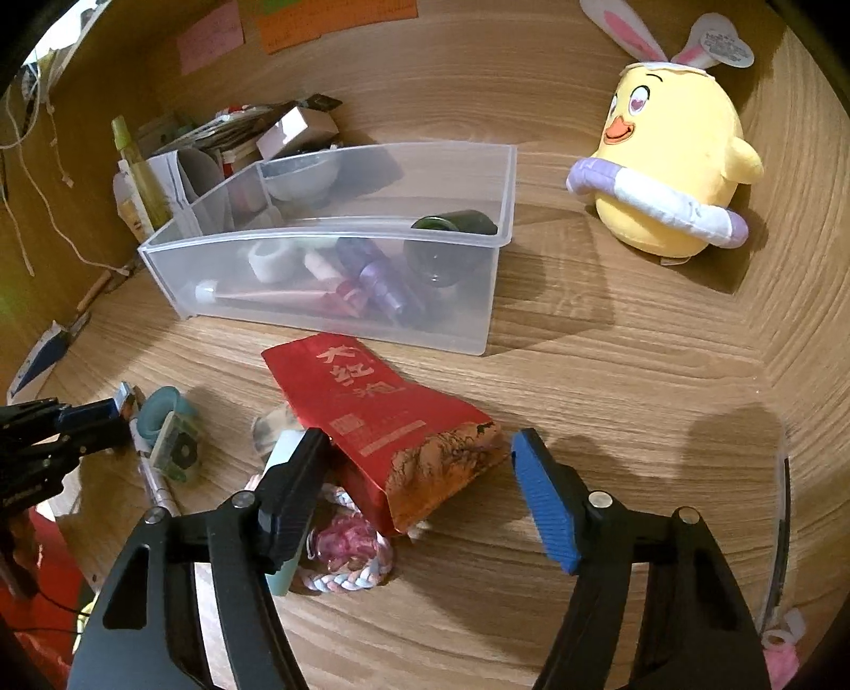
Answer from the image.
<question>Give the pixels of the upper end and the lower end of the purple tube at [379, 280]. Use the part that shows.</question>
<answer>[341, 236] and [416, 325]</answer>
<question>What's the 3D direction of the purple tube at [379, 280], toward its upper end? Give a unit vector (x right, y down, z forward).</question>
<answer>[-0.51, -0.61, -0.60]</answer>
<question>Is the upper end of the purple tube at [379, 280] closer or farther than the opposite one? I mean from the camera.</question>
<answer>closer</answer>
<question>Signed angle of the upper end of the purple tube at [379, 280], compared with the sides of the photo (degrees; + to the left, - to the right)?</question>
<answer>40</answer>
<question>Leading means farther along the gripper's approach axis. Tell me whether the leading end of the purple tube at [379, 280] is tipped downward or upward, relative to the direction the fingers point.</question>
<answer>downward</answer>
